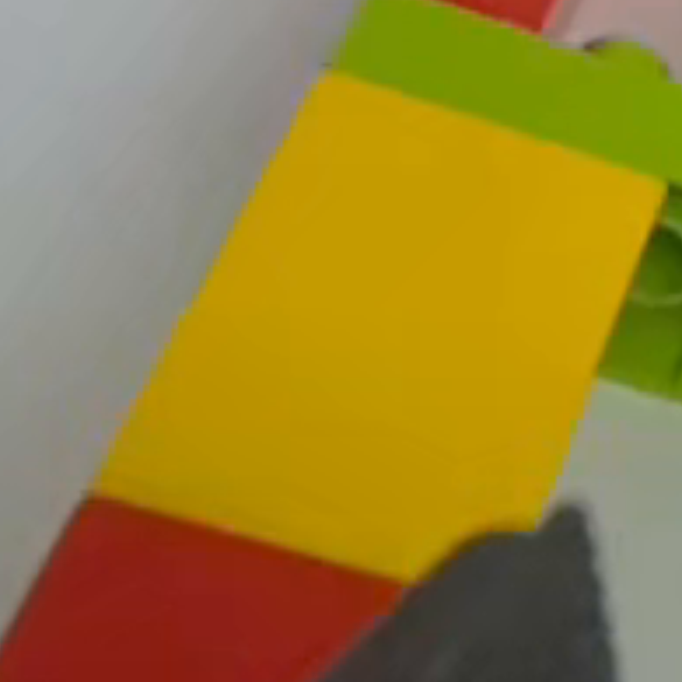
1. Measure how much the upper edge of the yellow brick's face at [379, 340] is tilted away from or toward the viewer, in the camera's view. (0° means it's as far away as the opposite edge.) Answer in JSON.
{"direction": "away", "degrees": 30}
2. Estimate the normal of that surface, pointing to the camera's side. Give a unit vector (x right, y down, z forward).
x=0.12, y=-0.50, z=-0.86
